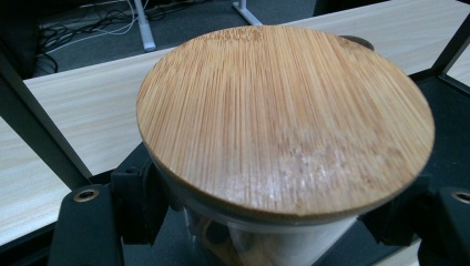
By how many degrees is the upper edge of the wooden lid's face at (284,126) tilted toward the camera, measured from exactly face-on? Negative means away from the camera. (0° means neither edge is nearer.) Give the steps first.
Normal (right, down, forward): x=-0.03, y=-0.64, z=-0.76
Result: -42

